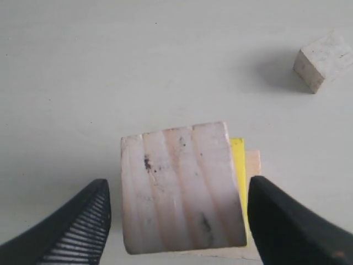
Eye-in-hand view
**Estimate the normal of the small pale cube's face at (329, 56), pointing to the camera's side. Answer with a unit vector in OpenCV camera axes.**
[-0.23, -0.24, -0.94]

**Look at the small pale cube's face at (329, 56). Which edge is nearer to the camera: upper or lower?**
the lower edge

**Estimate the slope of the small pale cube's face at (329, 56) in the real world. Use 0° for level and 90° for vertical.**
1 degree

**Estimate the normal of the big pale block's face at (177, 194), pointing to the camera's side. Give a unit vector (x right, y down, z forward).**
[-0.20, -0.24, -0.95]

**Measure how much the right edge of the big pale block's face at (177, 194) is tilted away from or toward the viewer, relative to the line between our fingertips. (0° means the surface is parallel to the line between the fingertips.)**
toward the viewer by 13 degrees

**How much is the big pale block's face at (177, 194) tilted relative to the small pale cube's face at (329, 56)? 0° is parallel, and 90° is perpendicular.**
2 degrees

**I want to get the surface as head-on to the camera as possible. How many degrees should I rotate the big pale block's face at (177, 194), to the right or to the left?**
turn it to the right by 12 degrees

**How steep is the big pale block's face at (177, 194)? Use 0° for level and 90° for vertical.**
2 degrees

